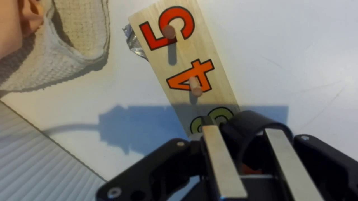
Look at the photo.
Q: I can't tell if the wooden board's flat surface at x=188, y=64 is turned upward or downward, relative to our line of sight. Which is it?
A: down
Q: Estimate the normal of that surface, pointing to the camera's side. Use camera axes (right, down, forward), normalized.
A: x=0.00, y=0.32, z=-0.95
